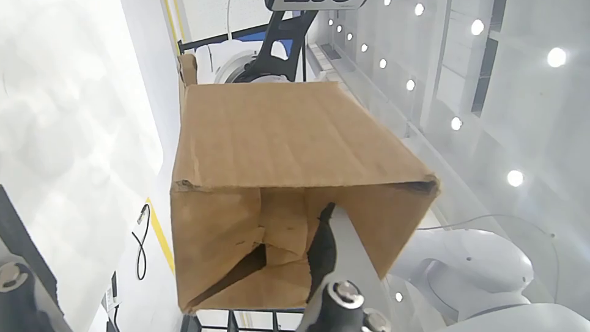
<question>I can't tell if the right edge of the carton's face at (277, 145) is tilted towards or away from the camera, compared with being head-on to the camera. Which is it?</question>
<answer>Away from the camera.</answer>
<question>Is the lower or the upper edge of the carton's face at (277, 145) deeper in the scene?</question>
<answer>The upper edge.</answer>
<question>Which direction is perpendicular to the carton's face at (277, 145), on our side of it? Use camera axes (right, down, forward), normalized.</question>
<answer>(0.18, -0.81, -0.57)</answer>
